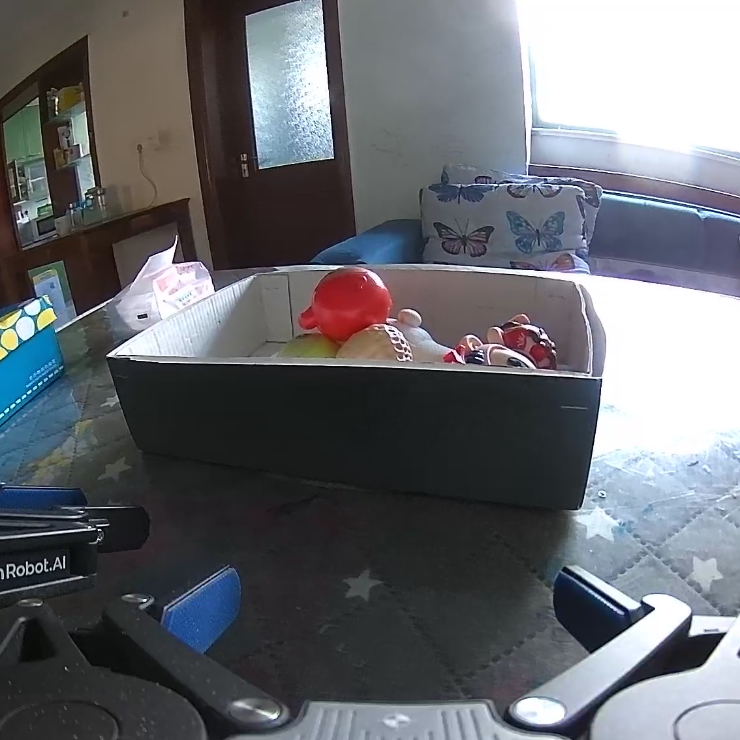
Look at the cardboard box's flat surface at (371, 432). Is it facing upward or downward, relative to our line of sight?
Downward.

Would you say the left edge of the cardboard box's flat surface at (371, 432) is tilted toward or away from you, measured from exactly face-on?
Away from me.

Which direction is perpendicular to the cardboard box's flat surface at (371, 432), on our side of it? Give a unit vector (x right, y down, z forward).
(-0.31, 0.45, -0.84)

